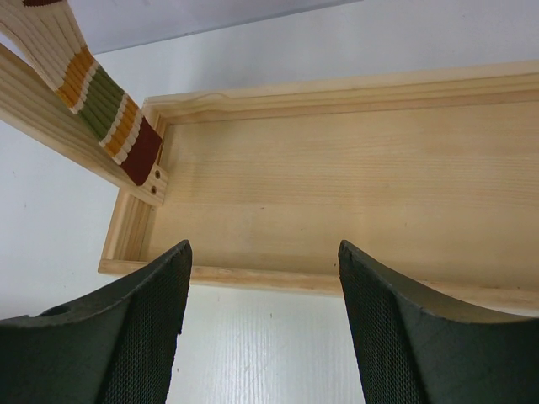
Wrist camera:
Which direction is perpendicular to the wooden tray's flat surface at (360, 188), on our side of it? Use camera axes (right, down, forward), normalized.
[-0.26, -0.34, -0.91]

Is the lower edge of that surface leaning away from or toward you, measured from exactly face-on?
toward me

